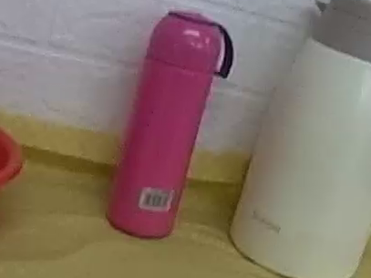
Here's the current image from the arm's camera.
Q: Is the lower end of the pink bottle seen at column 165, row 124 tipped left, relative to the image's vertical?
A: yes
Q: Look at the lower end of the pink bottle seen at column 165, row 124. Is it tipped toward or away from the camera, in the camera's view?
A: away from the camera
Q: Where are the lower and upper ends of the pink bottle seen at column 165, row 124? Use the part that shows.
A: column 133, row 235 and column 200, row 14
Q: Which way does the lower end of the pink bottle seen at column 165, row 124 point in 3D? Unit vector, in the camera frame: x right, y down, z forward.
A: x=-0.29, y=0.93, z=0.21
